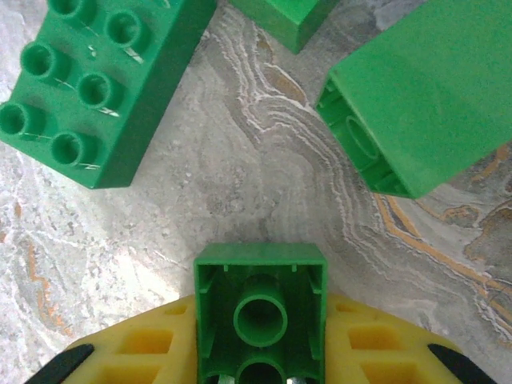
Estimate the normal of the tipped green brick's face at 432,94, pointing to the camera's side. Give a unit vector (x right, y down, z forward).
x=-0.10, y=0.04, z=-0.99
